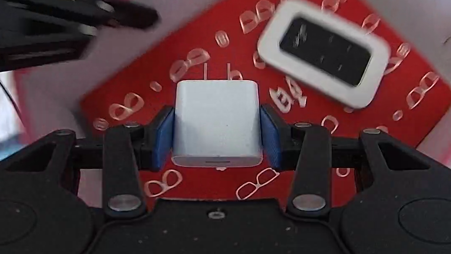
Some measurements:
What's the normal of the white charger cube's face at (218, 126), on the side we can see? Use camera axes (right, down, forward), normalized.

(-0.01, -0.32, -0.95)

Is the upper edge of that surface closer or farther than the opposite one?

Farther

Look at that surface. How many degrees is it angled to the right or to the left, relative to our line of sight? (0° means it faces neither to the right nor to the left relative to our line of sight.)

2 degrees to the left

